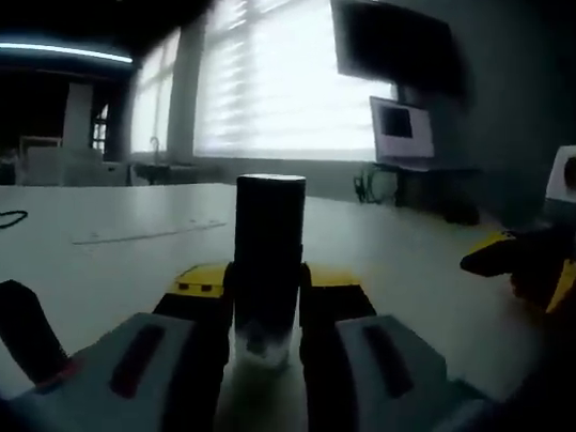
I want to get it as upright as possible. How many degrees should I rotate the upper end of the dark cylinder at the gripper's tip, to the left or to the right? turn it 1° left
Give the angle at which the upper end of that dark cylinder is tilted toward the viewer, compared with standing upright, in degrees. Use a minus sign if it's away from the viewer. -1
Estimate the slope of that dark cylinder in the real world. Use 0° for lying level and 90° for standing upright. 88°
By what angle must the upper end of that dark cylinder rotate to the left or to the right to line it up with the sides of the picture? turn it 5° left
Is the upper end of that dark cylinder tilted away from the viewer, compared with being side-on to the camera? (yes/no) no
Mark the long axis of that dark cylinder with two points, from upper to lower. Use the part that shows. (x=275, y=175) and (x=260, y=349)
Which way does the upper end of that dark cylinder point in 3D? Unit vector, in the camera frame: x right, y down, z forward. [0.08, -0.97, -0.21]
